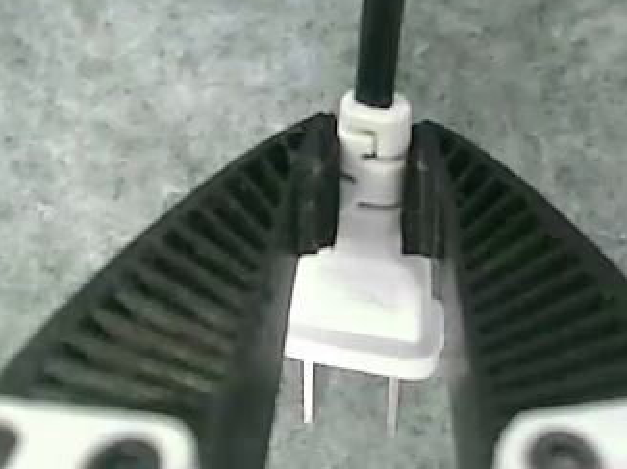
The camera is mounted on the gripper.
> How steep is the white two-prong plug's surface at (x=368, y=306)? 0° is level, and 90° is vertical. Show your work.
Normal (right, down, forward): x=-0.22, y=0.38, z=-0.90
Up: x=-0.08, y=0.47, z=-0.88
Result: 9°
